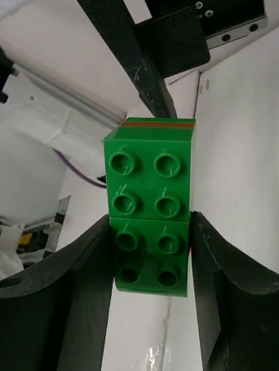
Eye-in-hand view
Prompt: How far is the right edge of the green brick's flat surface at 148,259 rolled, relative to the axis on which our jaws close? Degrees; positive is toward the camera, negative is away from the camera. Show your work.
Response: Normal (right, down, forward): x=-0.17, y=0.33, z=-0.93
Line between the fingertips: x=1.00, y=-0.01, z=-0.09
Result: 5

